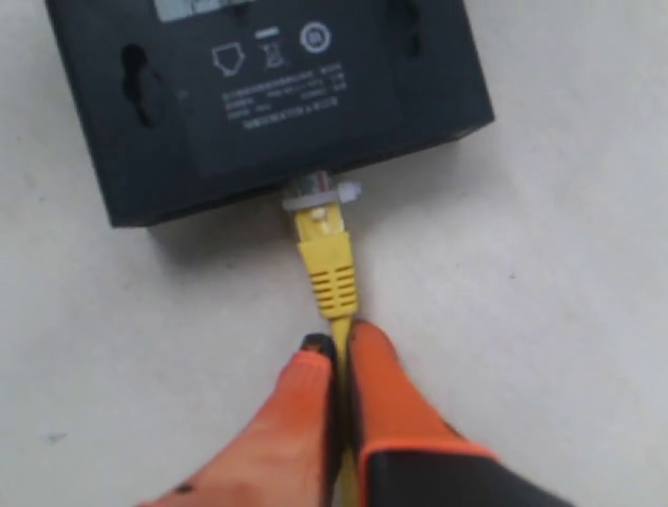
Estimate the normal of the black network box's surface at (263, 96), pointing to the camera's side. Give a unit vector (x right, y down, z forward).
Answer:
[0.09, 0.07, -0.99]
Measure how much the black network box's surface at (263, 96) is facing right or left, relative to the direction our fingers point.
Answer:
right by 5°
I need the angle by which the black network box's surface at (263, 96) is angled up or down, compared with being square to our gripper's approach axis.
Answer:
up by 19°
